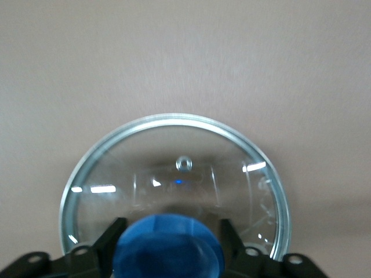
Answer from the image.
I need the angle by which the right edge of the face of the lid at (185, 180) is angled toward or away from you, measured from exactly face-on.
0 degrees
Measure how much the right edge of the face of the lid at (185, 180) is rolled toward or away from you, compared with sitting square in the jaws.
0 degrees
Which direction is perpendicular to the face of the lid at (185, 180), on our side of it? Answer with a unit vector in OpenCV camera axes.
[-0.01, 0.04, -1.00]
